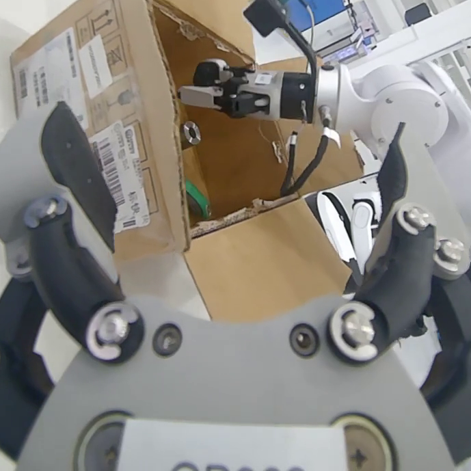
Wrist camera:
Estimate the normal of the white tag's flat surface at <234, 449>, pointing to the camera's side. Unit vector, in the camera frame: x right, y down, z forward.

[-0.04, -0.64, -0.77]

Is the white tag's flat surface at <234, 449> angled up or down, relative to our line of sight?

up

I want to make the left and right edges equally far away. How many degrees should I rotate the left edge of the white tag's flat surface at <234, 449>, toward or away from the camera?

turn it toward the camera by 2 degrees

